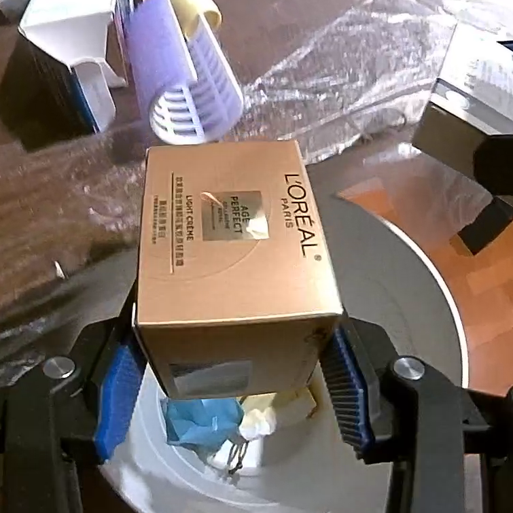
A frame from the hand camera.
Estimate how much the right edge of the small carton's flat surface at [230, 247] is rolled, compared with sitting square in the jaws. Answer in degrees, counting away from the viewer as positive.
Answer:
-2
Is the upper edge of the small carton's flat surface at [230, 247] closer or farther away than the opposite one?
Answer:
Farther away
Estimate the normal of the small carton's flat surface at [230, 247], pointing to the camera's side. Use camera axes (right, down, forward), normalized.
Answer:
[0.04, -0.49, -0.87]
